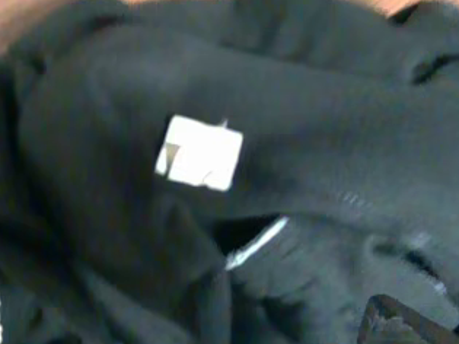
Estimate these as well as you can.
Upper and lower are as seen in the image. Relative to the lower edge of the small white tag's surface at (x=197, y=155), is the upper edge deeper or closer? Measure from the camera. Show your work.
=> Normal (right, down, forward): [0.18, -0.38, -0.91]
Result: Deeper
